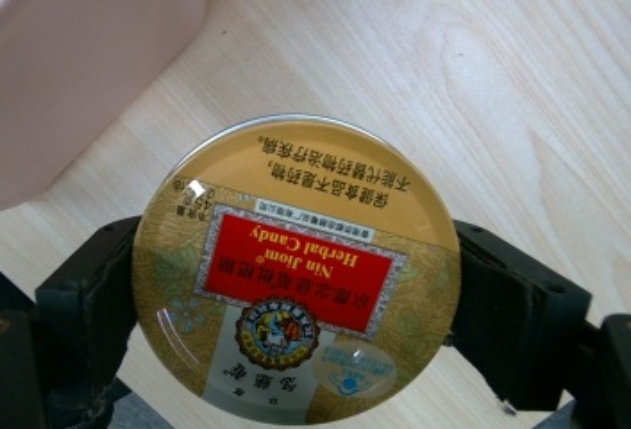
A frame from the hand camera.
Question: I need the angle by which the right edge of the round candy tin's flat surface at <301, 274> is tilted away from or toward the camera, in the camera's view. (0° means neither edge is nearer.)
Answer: 4° away

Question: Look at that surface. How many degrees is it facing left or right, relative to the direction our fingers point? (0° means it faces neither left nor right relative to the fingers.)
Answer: 3° left

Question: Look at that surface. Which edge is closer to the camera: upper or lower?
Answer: upper

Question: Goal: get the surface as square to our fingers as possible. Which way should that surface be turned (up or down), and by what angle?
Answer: turn it 6° down

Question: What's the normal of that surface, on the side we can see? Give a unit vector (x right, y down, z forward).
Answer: (0.11, 0.20, -0.97)

